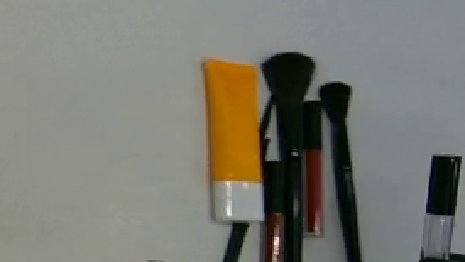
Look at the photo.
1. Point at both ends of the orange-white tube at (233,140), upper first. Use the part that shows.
(229,57) and (238,223)
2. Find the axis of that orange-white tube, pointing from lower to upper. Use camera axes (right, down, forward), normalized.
(-0.07, -0.95, 0.32)
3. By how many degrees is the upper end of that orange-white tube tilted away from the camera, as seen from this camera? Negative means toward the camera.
18
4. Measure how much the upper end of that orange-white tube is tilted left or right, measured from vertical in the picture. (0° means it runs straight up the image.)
3° left.
